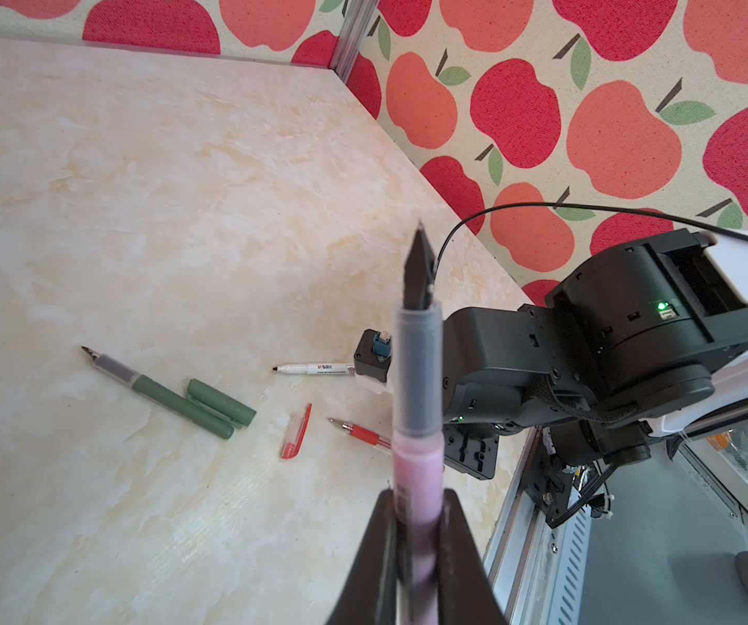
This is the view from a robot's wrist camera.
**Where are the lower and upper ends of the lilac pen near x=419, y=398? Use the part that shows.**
x=417, y=624 and x=419, y=222

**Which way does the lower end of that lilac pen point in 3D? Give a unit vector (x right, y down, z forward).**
(0.03, 0.96, 0.28)

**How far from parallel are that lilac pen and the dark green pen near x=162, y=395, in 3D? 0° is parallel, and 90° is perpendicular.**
54°.

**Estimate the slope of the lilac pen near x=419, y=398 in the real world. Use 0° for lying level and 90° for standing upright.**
43°.

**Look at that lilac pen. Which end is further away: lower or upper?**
Lower.

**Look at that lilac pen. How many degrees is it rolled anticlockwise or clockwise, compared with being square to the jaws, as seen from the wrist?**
0°.

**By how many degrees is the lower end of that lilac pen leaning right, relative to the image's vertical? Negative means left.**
0

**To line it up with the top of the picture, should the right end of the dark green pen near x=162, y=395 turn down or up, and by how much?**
Turn it up by 29°.

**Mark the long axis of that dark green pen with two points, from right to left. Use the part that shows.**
x=231, y=434 and x=80, y=349

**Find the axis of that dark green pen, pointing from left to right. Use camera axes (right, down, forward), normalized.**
(0.83, 0.55, 0.11)

